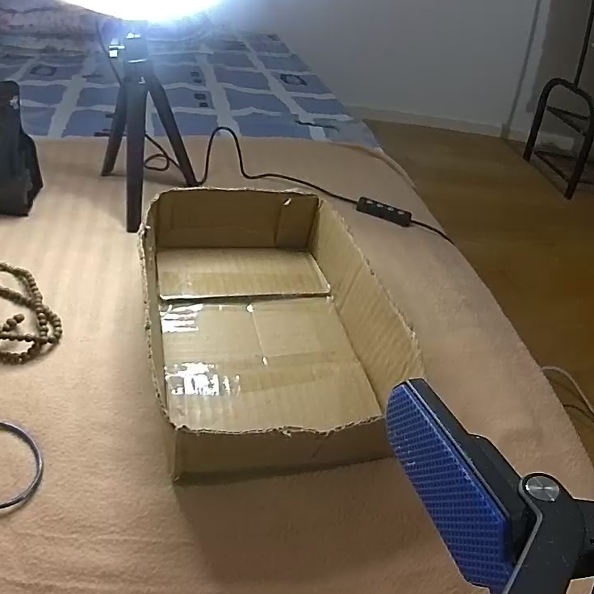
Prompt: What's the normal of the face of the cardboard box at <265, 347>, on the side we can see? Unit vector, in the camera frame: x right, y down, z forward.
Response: x=0.18, y=-0.75, z=-0.63

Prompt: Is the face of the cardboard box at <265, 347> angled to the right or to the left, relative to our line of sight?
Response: to the right

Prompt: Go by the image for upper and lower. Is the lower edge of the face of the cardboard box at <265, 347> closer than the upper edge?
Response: yes

